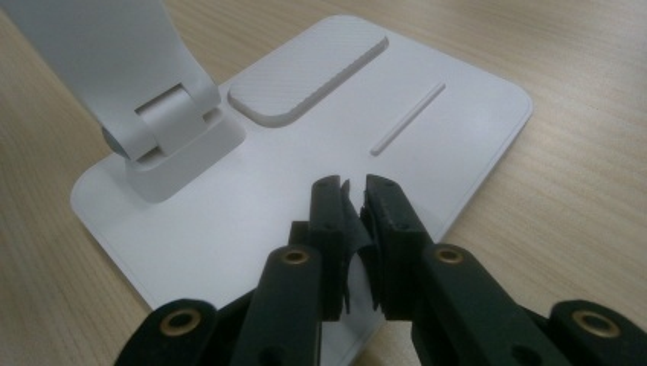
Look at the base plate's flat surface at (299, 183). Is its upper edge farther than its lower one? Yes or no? Yes
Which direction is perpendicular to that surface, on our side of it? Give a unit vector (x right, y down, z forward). x=-0.03, y=-0.57, z=-0.82
